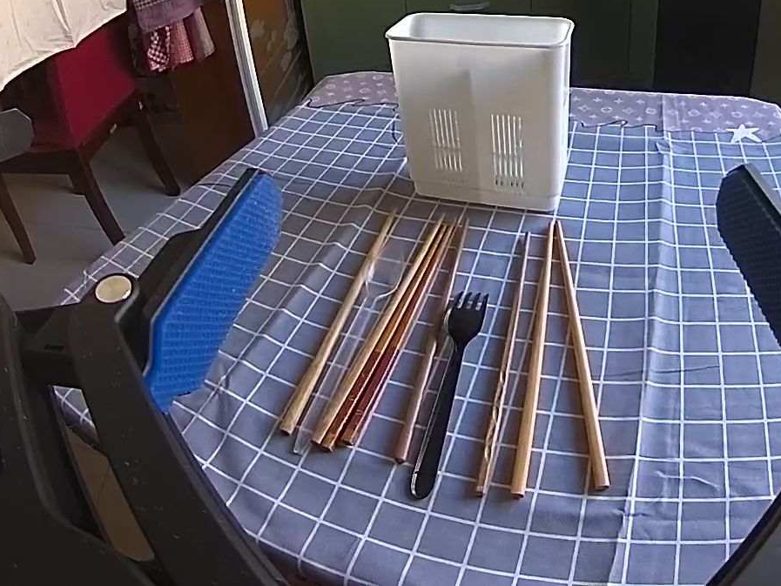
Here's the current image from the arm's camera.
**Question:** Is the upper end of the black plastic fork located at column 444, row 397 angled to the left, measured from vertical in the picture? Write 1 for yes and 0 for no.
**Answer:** 0

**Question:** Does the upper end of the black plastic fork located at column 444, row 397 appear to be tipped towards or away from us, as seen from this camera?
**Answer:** Away from us.

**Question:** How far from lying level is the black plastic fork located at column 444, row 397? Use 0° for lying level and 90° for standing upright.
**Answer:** 4°.

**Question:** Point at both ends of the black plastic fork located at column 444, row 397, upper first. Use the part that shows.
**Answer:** column 471, row 290 and column 416, row 501

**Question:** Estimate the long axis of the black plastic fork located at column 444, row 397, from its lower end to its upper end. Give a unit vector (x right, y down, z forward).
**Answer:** (0.30, -0.77, 0.57)

